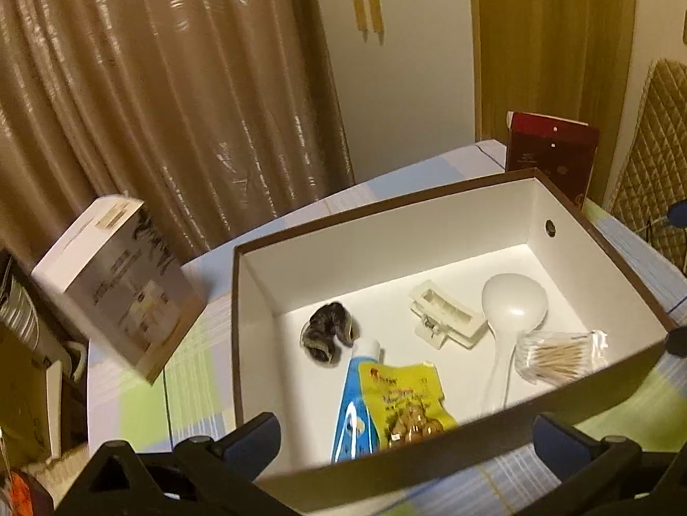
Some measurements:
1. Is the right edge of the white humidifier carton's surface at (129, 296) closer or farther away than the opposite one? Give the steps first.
Normal (right, down, forward): [0.88, 0.18, -0.45]
Result: Farther away
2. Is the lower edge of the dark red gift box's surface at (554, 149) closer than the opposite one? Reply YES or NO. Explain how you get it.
Normal (right, down, forward): [-0.43, 0.63, -0.65]
Result: NO
